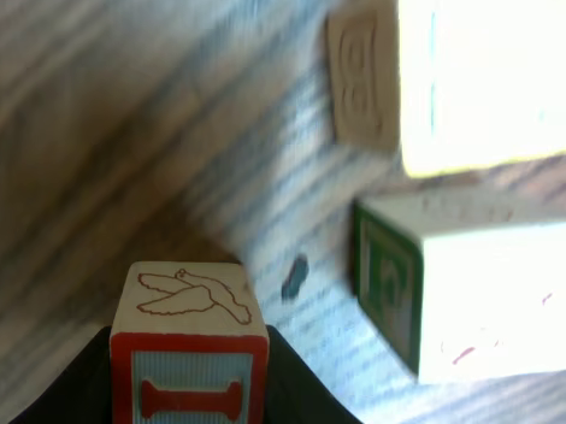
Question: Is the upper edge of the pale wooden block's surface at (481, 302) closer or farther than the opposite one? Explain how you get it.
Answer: Normal (right, down, forward): [0.23, 0.28, -0.93]
Result: Closer

